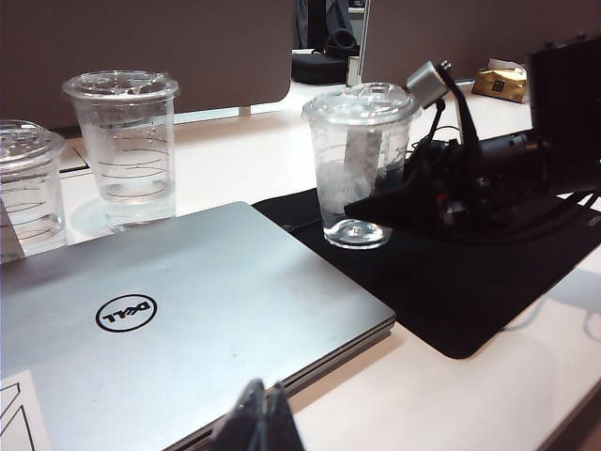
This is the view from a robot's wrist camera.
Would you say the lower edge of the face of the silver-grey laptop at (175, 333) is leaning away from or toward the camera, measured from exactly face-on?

Toward.

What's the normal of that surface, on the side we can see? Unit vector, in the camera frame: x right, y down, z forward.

(0.05, -0.87, -0.49)

